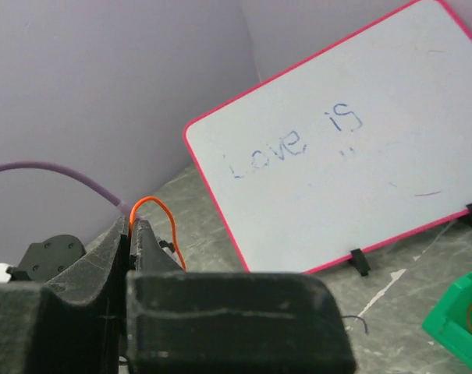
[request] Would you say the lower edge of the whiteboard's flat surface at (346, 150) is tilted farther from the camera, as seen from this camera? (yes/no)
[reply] No
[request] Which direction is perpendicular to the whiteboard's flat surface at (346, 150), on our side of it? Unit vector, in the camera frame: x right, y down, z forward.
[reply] x=-0.10, y=-0.14, z=-0.98
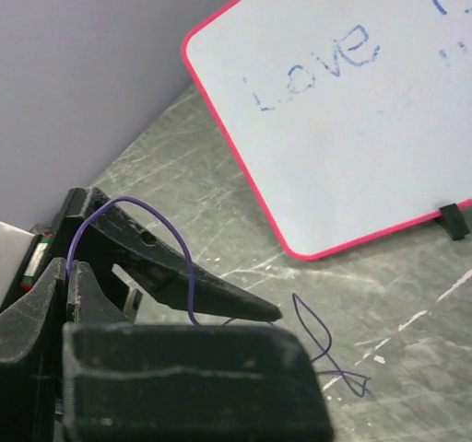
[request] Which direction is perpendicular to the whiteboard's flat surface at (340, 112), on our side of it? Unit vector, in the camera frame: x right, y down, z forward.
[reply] x=-0.16, y=0.20, z=-0.97
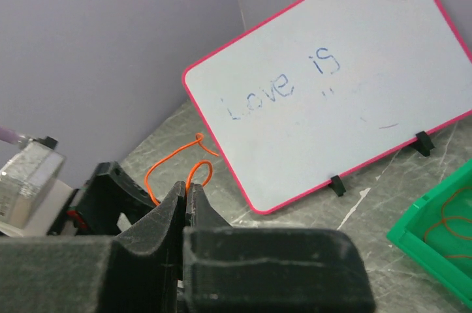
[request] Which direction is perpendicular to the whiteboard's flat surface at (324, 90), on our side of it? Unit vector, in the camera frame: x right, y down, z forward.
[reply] x=-0.04, y=0.05, z=-1.00
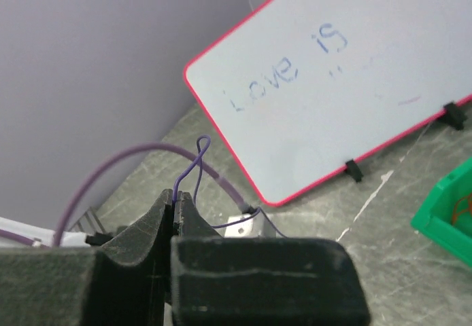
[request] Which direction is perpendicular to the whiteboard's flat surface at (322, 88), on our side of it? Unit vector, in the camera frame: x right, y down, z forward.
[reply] x=-0.16, y=0.06, z=-0.99
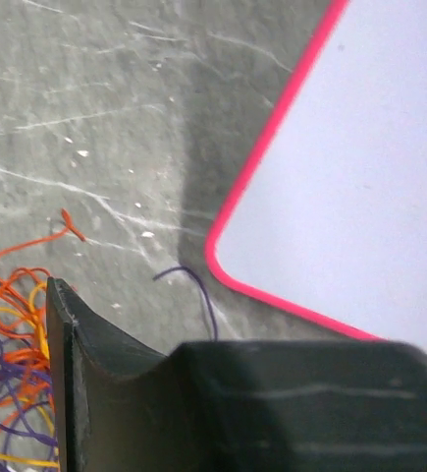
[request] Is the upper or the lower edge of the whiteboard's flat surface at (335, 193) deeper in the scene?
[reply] Lower
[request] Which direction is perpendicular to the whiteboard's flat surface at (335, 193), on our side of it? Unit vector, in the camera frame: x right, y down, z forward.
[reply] x=0.02, y=0.38, z=-0.93
